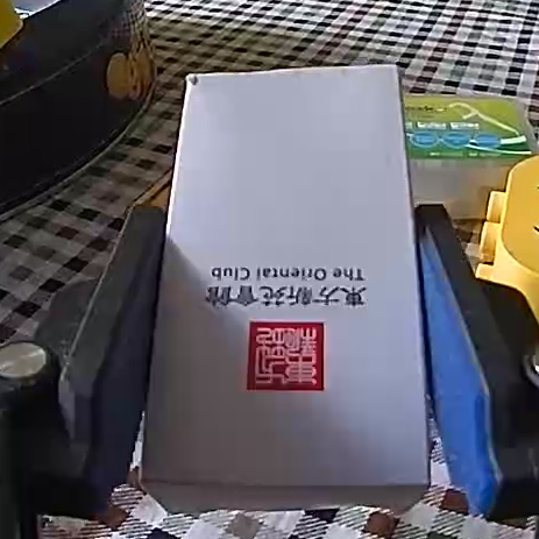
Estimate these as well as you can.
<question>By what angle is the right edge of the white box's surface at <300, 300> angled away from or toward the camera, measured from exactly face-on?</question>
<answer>3° toward the camera</answer>
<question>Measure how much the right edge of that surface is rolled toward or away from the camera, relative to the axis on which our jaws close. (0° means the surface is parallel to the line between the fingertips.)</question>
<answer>4° toward the camera</answer>
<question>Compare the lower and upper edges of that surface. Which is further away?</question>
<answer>the upper edge</answer>
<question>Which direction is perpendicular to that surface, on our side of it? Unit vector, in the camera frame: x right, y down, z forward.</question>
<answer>x=-0.08, y=-0.41, z=-0.91</answer>
